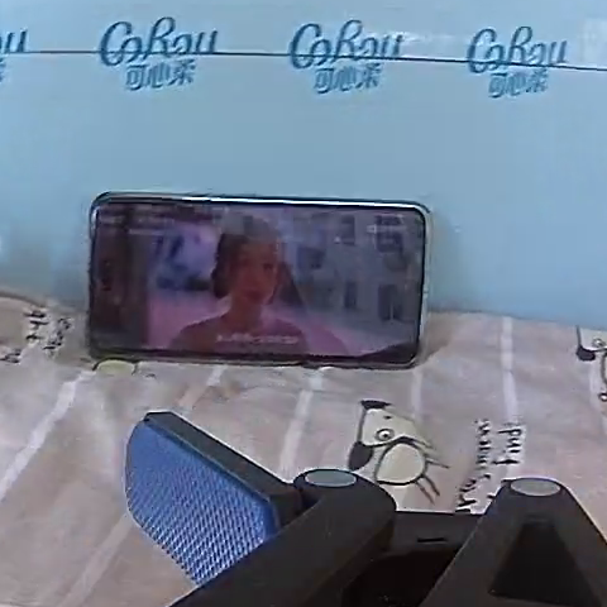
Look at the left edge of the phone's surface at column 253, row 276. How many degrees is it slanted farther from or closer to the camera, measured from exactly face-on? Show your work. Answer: Normal (right, down, forward): x=0.13, y=0.06, z=-0.99
Result: 5 deg closer to the camera
